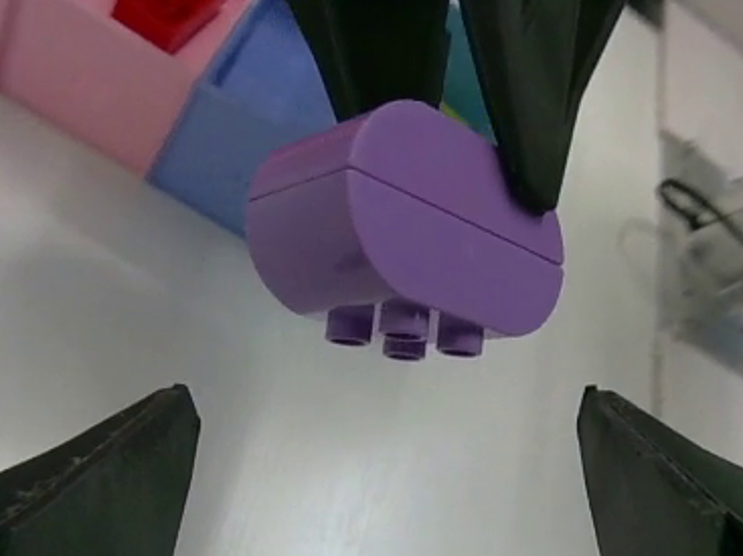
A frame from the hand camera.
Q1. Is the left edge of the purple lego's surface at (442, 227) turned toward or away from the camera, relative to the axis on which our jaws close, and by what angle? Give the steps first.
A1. Normal (right, down, forward): x=0.65, y=-0.14, z=-0.75
Line between the fingertips: x=1.00, y=-0.01, z=-0.06
Result: Toward by 44 degrees.

